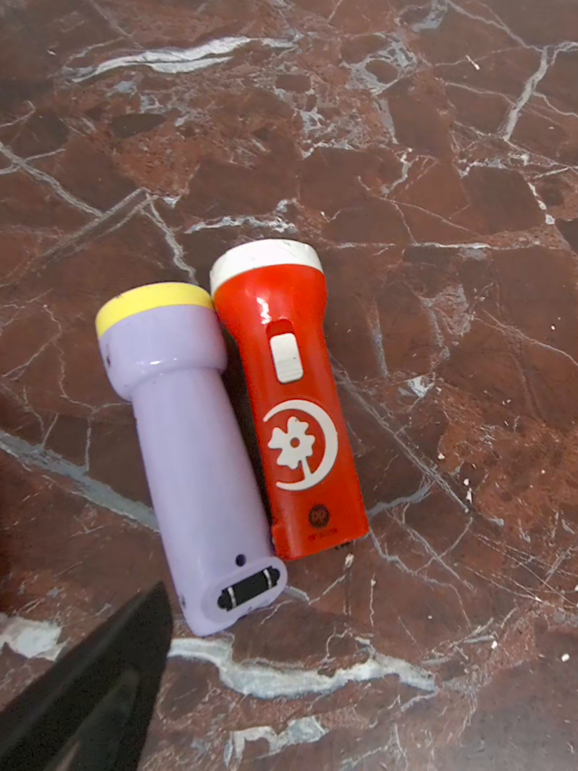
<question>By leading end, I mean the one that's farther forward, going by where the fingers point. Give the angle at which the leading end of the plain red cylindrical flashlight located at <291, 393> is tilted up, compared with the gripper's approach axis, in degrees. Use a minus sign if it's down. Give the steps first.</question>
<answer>Ends: upper <256, 241>; lower <327, 549>
Axis, lower to upper (right, down, forward): x=-0.24, y=-0.96, z=0.16
Fingers: x=0.19, y=-0.51, z=0.84
Result: 53</answer>
